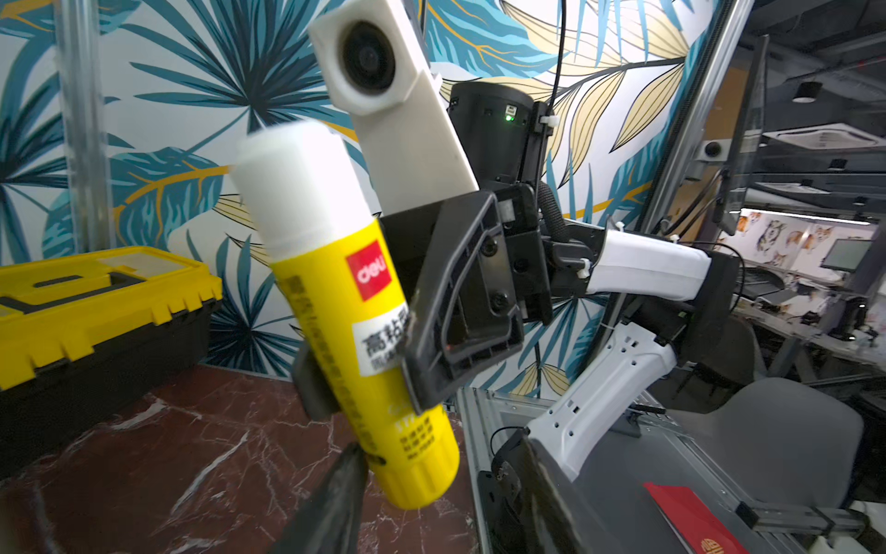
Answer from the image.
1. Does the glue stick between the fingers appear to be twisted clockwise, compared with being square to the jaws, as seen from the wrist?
no
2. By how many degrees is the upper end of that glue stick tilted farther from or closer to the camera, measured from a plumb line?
farther from the camera by 4°
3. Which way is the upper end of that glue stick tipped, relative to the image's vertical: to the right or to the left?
to the left
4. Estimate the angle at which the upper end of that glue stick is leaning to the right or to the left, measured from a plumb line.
to the left by 30°
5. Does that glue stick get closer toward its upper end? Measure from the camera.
yes
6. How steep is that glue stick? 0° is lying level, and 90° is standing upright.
60°
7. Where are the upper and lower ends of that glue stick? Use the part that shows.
(x=272, y=127) and (x=425, y=507)
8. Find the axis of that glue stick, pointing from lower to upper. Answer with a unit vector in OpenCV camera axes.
[-0.29, -0.91, -0.29]
